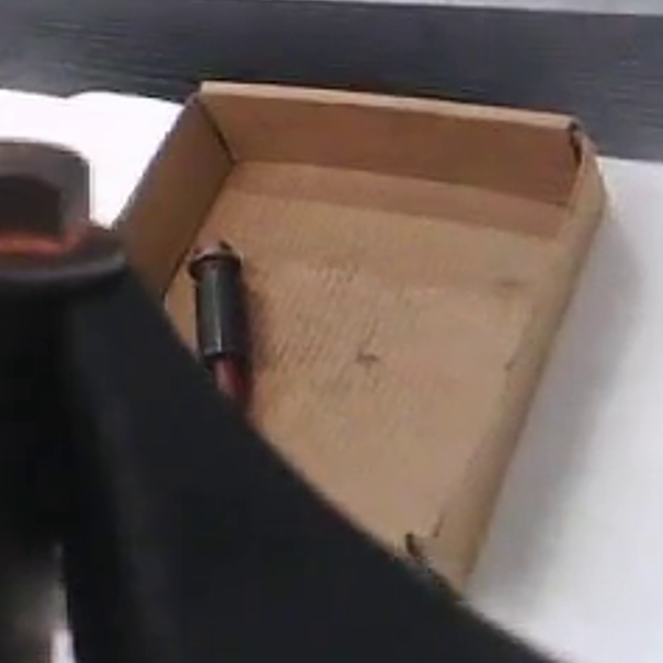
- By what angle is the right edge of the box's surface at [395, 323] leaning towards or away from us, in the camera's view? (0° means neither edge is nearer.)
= Towards us by 22 degrees
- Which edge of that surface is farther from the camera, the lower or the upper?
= The upper edge
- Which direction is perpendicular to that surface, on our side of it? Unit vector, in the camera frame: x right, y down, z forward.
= (-0.35, -0.52, -0.78)
